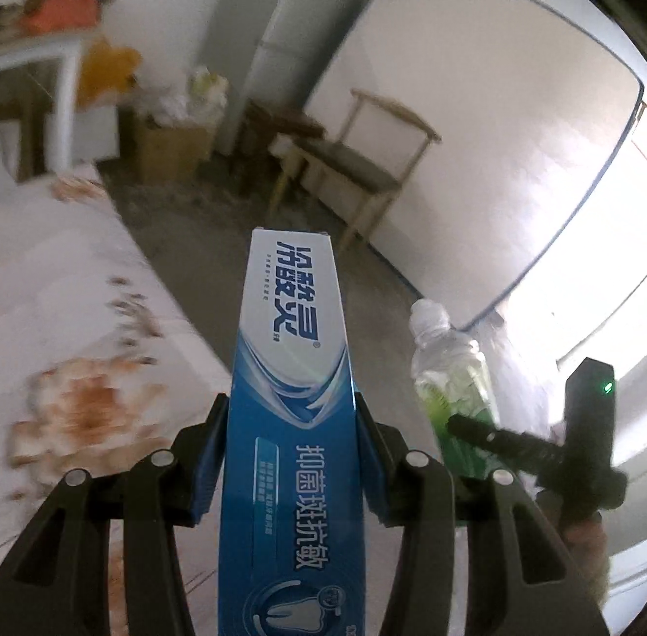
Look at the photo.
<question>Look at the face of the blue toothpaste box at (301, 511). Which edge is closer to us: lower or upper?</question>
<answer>The lower edge</answer>
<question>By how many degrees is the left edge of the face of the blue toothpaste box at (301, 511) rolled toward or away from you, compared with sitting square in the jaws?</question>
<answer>3 deg toward me</answer>
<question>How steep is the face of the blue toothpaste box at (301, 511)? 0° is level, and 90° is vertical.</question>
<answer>17 deg</answer>
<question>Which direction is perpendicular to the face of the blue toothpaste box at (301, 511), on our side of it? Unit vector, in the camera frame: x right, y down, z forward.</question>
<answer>x=0.16, y=-0.71, z=-0.69</answer>
